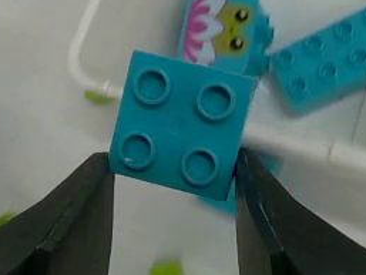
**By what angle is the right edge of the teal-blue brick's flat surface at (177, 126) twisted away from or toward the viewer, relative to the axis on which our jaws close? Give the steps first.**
Normal (right, down, forward): x=-0.20, y=0.08, z=-0.98
Line between the fingertips: x=1.00, y=-0.01, z=-0.03
Result: toward the viewer by 10°

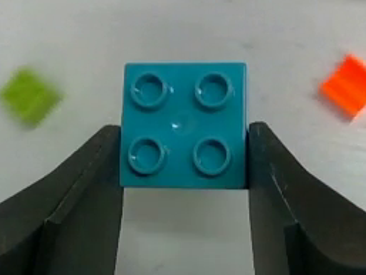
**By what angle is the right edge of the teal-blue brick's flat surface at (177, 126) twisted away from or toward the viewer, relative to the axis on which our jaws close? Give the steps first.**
Normal (right, down, forward): x=-0.13, y=-0.16, z=-0.98
Line between the fingertips: x=1.00, y=-0.01, z=-0.05
Result: toward the viewer by 5°

